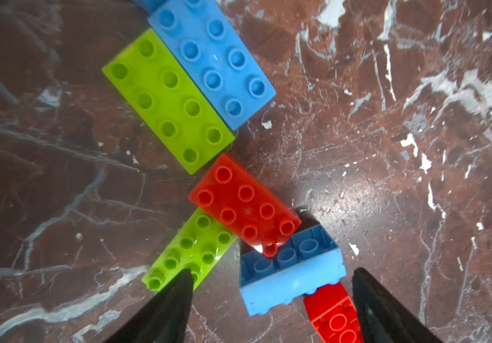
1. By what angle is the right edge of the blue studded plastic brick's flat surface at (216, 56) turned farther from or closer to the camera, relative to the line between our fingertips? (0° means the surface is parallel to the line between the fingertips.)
8 degrees farther from the camera
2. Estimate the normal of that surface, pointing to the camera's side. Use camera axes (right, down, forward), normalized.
x=0.01, y=0.19, z=-0.98
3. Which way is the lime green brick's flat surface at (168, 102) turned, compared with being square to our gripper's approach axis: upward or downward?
upward
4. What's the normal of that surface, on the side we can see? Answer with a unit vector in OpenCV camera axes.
x=0.02, y=0.18, z=-0.98
